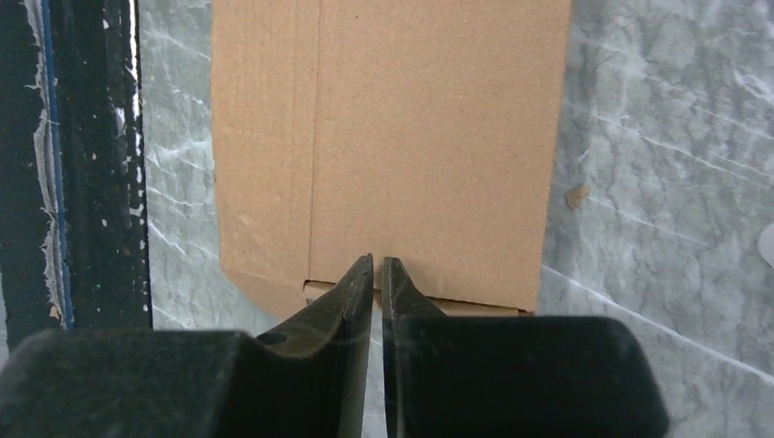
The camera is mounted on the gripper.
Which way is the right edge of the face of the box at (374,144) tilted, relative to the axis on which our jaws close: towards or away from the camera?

towards the camera

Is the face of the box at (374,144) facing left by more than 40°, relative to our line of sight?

no

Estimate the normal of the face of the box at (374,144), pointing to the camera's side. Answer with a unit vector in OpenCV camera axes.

x=-0.25, y=0.13, z=-0.96

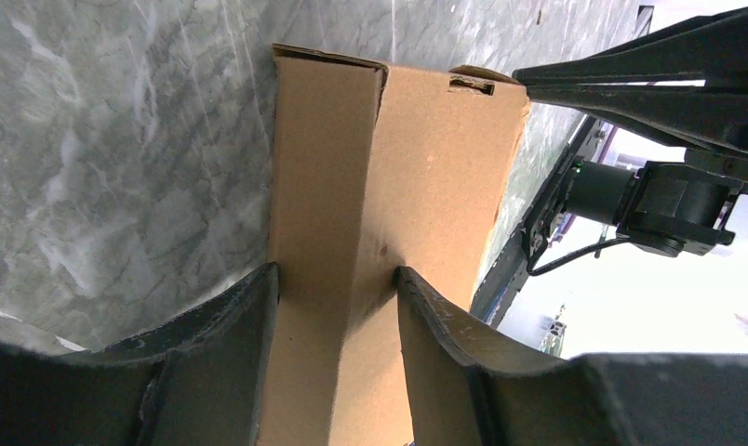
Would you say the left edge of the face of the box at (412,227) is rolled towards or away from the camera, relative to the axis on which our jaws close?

towards the camera

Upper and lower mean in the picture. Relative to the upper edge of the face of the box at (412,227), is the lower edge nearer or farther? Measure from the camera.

farther

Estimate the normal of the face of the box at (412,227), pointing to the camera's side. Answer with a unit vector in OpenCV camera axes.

x=0.72, y=0.33, z=-0.61

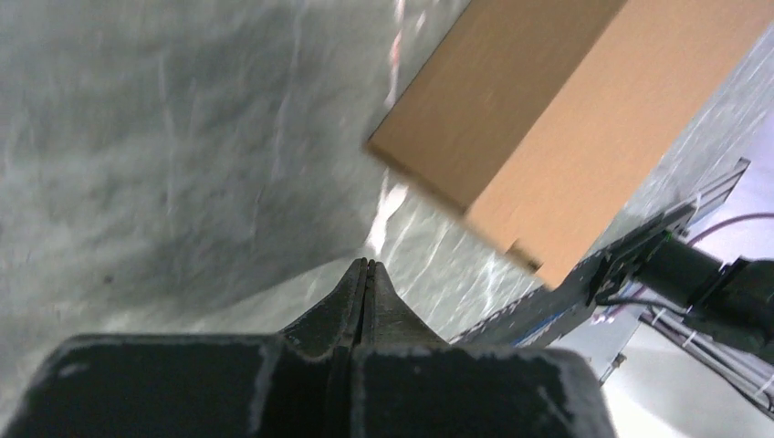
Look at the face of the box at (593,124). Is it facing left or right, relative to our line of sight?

right

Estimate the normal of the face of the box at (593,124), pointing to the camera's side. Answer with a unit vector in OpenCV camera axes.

x=0.56, y=0.48, z=-0.67

